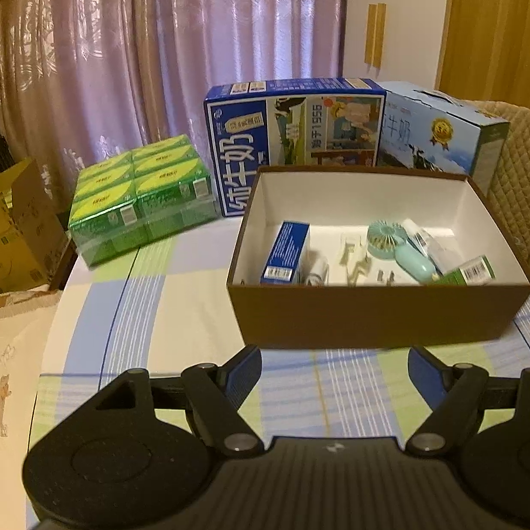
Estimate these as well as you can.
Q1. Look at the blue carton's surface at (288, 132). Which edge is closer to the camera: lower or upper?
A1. The upper edge.

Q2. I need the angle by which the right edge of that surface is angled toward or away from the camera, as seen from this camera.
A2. 5 deg away from the camera.

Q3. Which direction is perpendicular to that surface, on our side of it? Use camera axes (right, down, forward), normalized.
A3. [0.06, 0.70, -0.71]

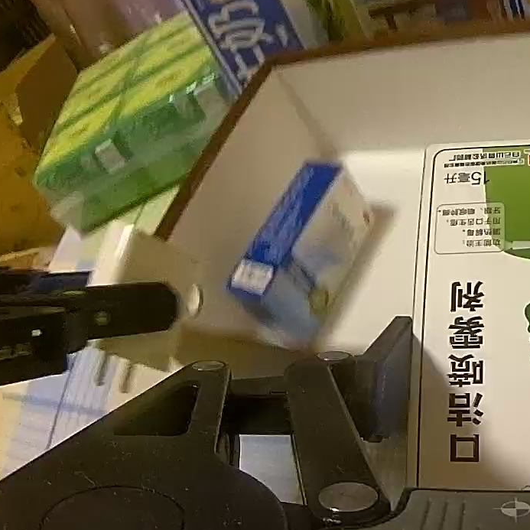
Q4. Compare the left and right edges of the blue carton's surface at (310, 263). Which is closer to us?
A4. The left edge.

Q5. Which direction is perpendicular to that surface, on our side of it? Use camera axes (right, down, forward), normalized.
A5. [0.67, 0.15, -0.73]

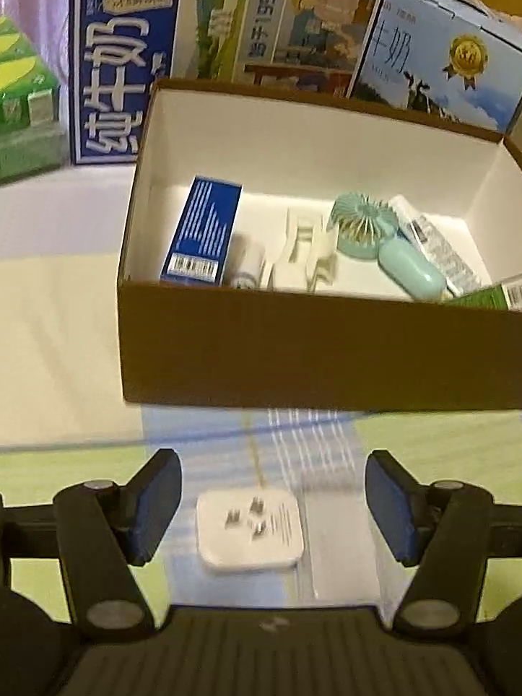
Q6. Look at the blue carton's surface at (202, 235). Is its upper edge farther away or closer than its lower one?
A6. Farther away.

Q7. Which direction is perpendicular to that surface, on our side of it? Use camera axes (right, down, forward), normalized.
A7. [0.15, -0.60, -0.78]

